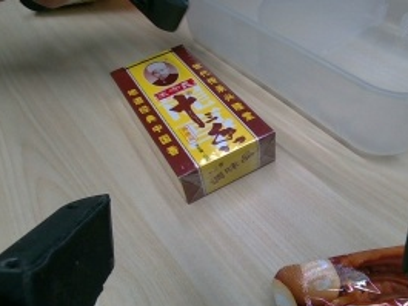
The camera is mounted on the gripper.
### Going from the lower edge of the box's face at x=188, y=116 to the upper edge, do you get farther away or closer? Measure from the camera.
farther away

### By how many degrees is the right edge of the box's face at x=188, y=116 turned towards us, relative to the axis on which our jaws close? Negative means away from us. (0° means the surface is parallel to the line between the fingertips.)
6

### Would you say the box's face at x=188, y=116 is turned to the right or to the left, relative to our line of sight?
to the left

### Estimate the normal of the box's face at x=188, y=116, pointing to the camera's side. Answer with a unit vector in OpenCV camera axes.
(-0.14, -0.69, -0.71)

